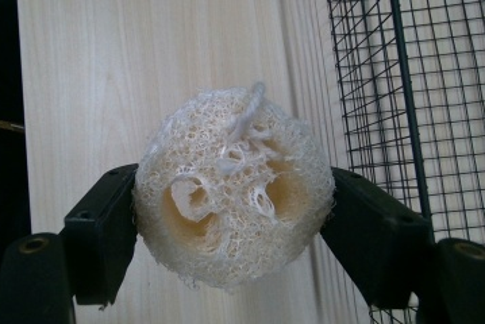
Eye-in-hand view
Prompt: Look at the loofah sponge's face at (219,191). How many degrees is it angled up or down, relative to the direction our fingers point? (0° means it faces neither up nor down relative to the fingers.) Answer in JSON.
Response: {"direction": "up", "degrees": 7}

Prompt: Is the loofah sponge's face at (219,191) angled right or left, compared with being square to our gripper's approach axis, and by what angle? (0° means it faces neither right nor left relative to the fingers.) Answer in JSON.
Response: {"direction": "right", "degrees": 1}

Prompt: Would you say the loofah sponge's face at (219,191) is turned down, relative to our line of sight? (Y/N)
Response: Y

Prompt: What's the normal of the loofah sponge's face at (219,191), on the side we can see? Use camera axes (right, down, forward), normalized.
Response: (0.16, 0.18, -0.97)

